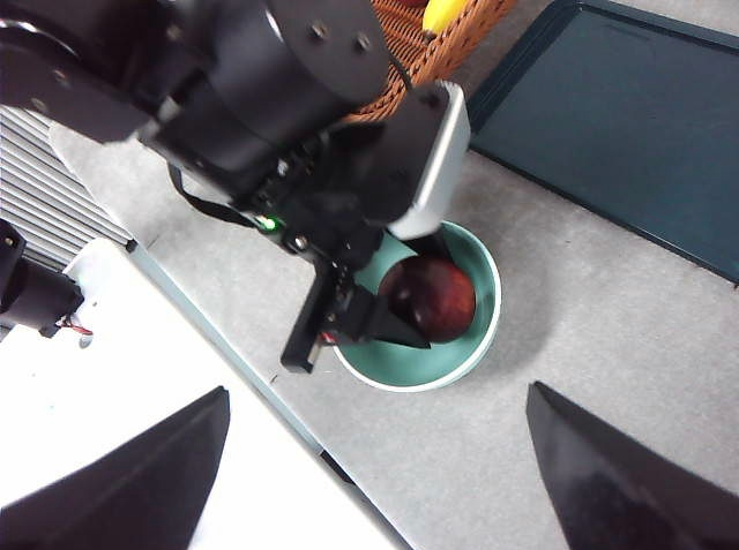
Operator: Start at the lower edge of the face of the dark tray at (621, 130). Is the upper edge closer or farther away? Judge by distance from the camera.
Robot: farther away
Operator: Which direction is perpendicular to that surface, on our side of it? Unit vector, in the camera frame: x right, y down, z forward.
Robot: (-0.40, -0.38, -0.84)
